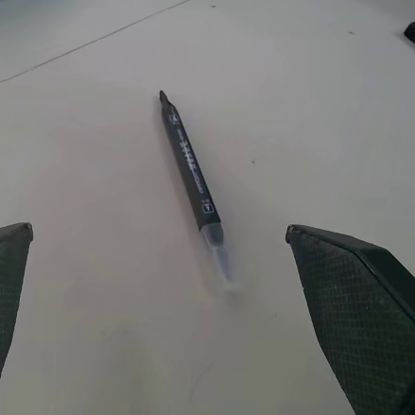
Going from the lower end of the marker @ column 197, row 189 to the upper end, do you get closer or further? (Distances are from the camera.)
further
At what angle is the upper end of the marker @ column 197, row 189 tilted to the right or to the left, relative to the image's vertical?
19° left
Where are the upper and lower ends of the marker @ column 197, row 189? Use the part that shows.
column 162, row 91 and column 231, row 288
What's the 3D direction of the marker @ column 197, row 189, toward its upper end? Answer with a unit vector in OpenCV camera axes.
x=-0.28, y=-0.81, z=0.51
